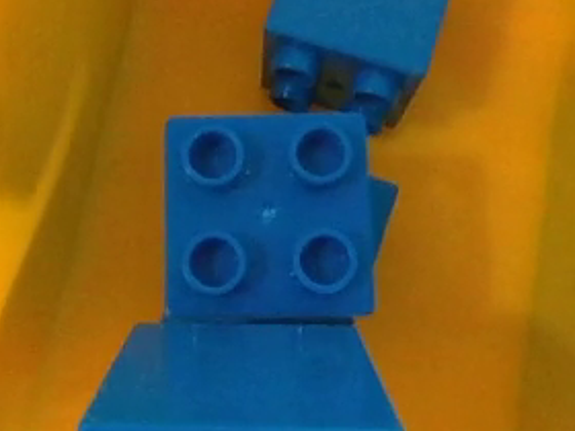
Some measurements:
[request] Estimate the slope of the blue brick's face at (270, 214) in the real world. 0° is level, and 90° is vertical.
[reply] 3°.
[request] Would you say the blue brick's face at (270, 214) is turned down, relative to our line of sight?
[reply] No.
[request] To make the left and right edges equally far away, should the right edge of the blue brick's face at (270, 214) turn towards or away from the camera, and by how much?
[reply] Turn it towards the camera by 3°.
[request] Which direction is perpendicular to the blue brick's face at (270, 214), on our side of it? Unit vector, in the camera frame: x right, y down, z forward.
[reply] [0.07, -0.17, -0.98]
